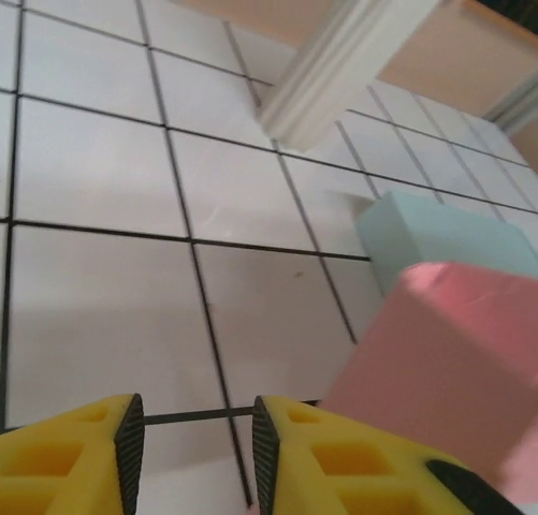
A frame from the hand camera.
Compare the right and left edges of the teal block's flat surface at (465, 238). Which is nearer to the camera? the left edge
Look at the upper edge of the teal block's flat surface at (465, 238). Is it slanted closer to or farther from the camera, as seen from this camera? farther from the camera
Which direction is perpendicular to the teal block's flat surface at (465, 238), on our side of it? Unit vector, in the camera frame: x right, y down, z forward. (0.52, -0.54, -0.66)
